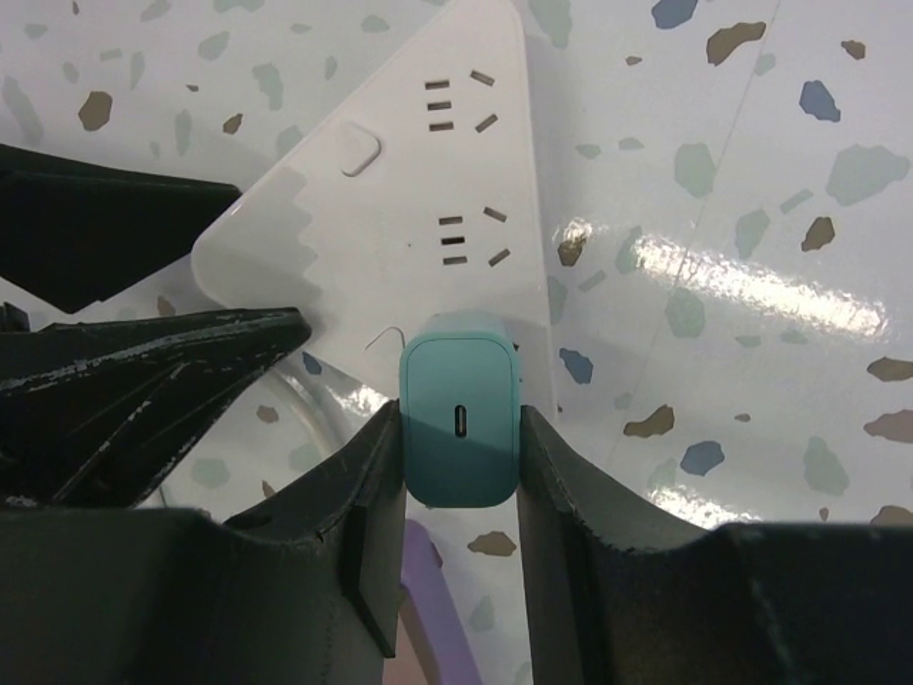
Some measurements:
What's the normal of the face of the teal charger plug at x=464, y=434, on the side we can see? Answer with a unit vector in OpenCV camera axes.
[-0.03, 0.13, -0.99]
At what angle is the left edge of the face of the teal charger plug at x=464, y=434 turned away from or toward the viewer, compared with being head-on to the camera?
Away from the viewer by 1 deg
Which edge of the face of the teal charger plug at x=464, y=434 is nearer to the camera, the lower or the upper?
The upper edge
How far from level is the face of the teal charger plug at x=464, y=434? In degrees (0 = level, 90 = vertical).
12 deg
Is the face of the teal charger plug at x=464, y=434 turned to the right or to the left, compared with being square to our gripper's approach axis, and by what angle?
0 deg
